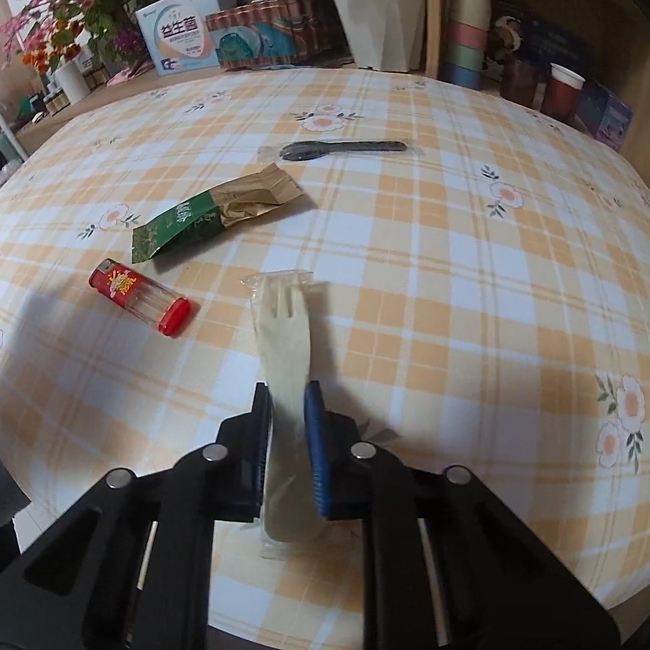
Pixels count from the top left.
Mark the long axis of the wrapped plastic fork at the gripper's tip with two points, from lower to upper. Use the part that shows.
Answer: (290, 542) and (281, 271)
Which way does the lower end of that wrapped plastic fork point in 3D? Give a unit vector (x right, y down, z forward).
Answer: (0.08, 0.90, -0.42)
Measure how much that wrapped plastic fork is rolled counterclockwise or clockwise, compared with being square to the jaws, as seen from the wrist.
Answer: 2 degrees CCW
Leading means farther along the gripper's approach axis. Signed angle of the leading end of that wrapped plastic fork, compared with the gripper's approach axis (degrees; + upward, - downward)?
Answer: 48
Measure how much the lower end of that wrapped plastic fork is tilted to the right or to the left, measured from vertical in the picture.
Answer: 2 degrees right
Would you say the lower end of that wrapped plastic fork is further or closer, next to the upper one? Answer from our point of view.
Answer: closer
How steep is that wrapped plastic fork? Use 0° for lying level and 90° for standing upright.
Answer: 3 degrees
